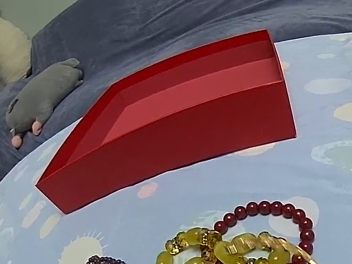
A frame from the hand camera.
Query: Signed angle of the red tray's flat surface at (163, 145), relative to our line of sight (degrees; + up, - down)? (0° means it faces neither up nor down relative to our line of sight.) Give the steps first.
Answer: Normal (right, down, forward): x=-0.15, y=0.52, z=-0.84
Result: -35
